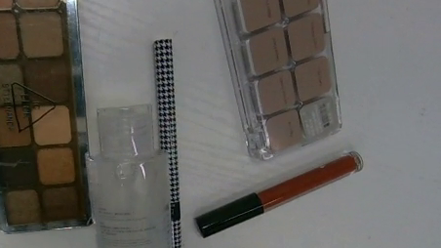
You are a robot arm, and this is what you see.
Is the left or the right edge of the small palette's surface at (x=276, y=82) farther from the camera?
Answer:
the right edge
